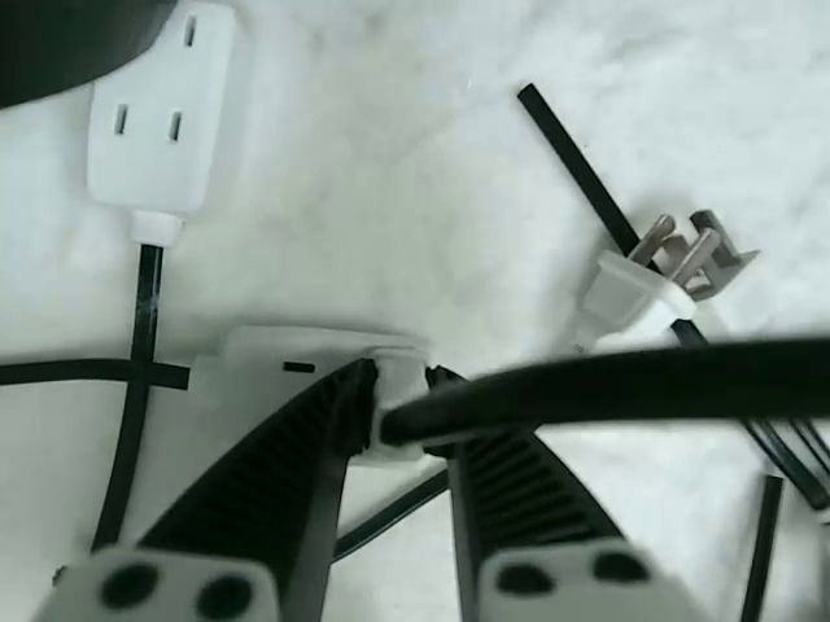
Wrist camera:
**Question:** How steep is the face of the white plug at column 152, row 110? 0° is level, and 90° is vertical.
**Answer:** 3 degrees

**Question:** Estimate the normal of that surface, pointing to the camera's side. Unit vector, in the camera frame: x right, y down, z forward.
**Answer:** [0.02, 0.02, -1.00]

